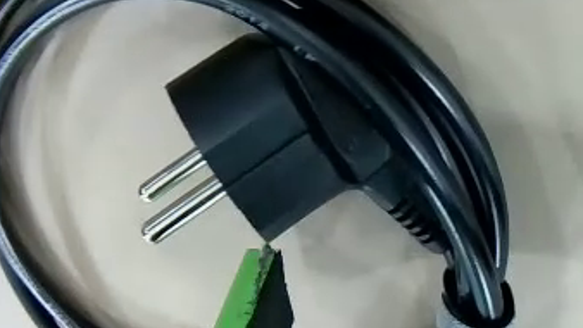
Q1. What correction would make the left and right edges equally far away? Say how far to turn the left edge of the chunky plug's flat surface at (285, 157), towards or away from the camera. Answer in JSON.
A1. {"turn": "away", "degrees": 2}

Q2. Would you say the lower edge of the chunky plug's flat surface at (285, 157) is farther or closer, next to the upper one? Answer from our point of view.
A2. farther

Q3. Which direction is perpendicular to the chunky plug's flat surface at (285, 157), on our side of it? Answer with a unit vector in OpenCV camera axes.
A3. (0.03, 0.42, -0.91)

